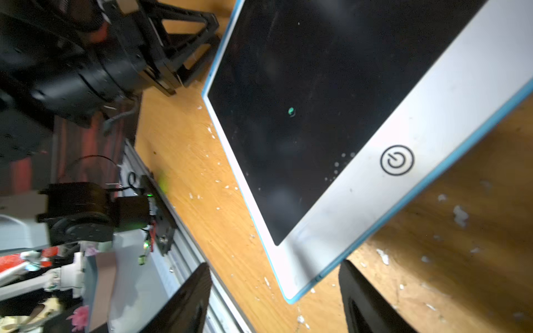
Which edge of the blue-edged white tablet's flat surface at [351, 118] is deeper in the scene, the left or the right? Left
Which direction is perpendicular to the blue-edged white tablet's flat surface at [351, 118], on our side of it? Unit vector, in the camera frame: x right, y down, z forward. [-0.77, -0.05, -0.63]
